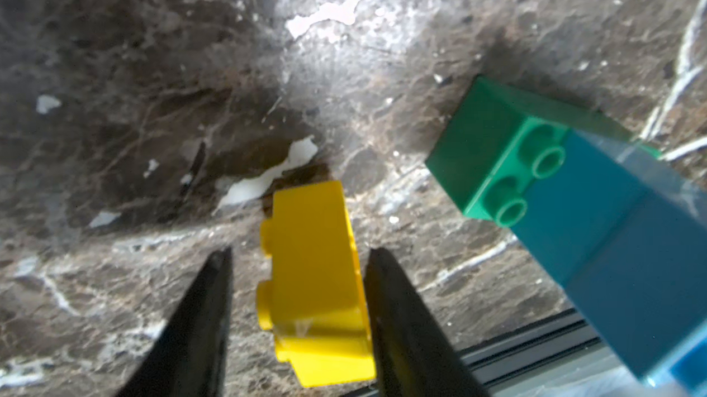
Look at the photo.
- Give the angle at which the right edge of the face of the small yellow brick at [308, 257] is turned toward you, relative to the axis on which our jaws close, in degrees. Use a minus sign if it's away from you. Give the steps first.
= Normal (right, down, forward): (-0.04, -0.58, -0.82)
Line between the fingertips: (0.99, -0.03, 0.14)
Result: 8
